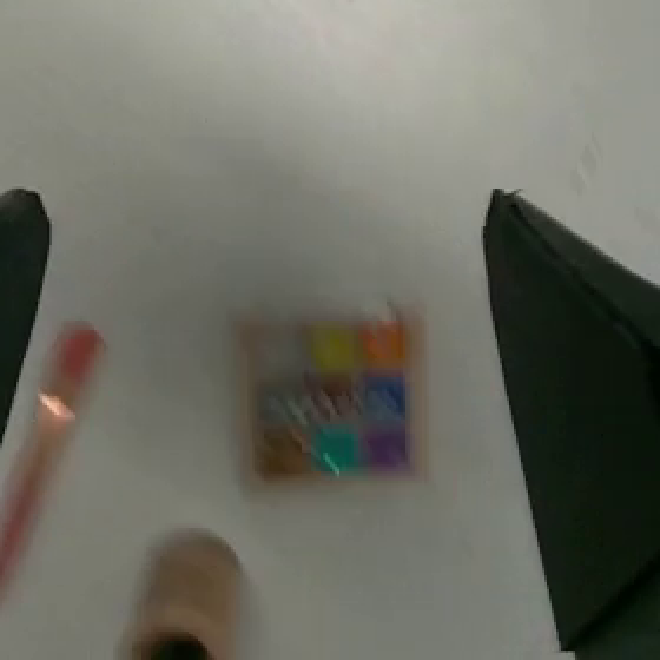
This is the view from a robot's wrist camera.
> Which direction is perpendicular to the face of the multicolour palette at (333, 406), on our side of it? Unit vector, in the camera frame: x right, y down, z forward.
[0.04, 0.28, -0.96]
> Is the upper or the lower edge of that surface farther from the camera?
lower
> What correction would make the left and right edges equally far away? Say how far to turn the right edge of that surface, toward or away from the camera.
turn it toward the camera by 3°
